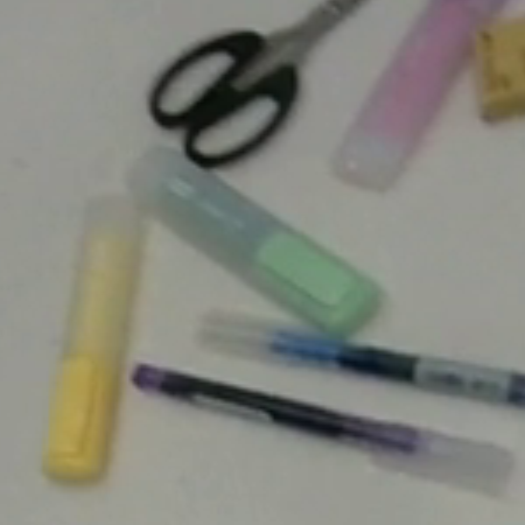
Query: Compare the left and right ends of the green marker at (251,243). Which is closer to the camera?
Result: right
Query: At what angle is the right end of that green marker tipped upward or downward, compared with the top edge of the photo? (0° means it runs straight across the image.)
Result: 33 degrees down
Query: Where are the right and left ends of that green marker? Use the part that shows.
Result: (369,320) and (134,166)
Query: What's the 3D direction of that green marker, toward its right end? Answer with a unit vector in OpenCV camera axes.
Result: (0.67, 0.45, -0.58)
